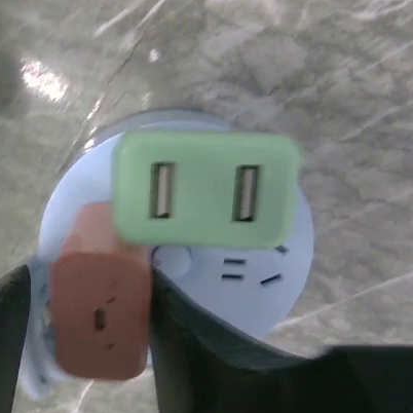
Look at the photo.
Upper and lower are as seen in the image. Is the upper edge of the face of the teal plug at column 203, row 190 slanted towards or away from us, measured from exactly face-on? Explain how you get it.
Normal (right, down, forward): x=0.08, y=0.29, z=-0.95
Result: towards
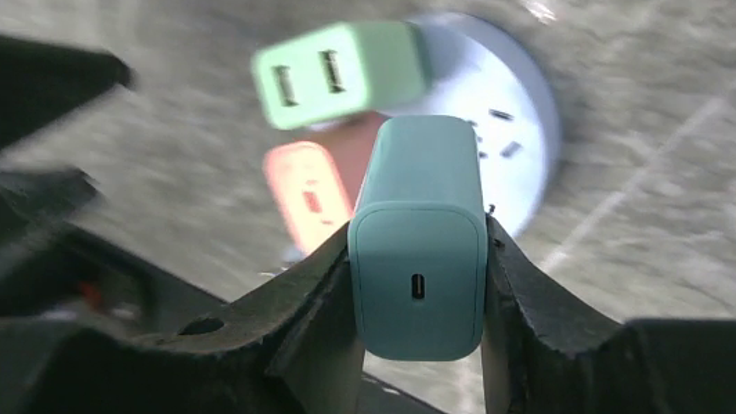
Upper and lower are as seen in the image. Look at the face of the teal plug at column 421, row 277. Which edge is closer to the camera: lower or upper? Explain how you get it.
Normal (right, down, forward): x=-0.12, y=0.50, z=-0.86
Result: upper
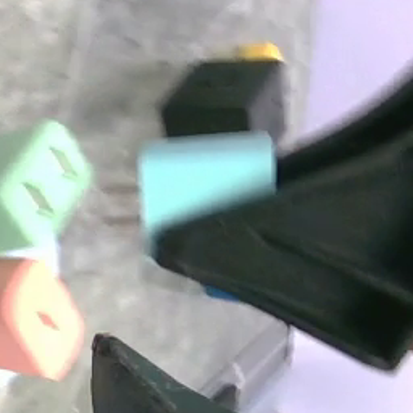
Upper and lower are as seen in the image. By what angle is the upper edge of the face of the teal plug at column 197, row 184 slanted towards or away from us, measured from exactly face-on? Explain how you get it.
Normal (right, down, forward): x=0.00, y=0.05, z=-1.00
Result: towards by 1 deg
